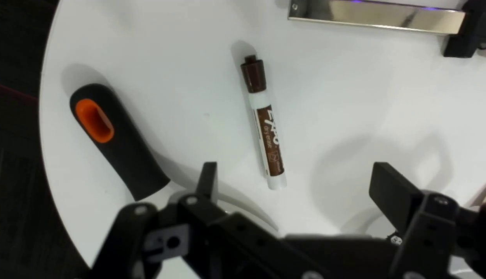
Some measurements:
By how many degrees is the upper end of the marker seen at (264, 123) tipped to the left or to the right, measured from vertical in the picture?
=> 12 degrees left.
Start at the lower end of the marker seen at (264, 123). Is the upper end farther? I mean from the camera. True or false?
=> False.
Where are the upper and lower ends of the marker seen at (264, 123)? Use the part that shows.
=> (250, 55) and (279, 189)
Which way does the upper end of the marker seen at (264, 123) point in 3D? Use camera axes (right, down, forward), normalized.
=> [-0.23, -0.91, -0.34]
